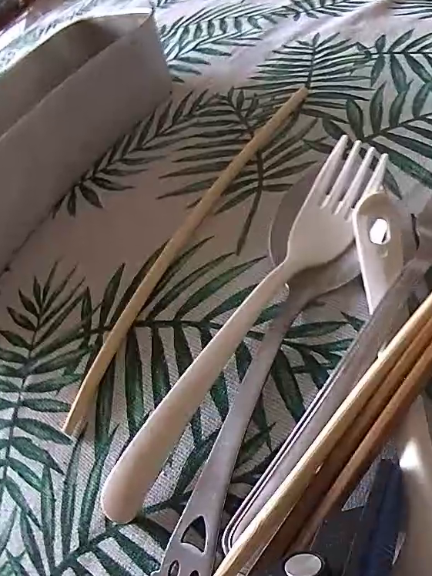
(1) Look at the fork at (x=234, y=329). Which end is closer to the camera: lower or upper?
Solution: lower
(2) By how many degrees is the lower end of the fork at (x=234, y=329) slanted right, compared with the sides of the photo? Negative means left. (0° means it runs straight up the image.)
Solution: -37
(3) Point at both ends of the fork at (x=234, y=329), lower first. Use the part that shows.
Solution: (x=110, y=519) and (x=386, y=158)
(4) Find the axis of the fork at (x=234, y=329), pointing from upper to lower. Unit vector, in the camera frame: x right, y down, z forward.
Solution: [-0.63, 0.72, -0.28]
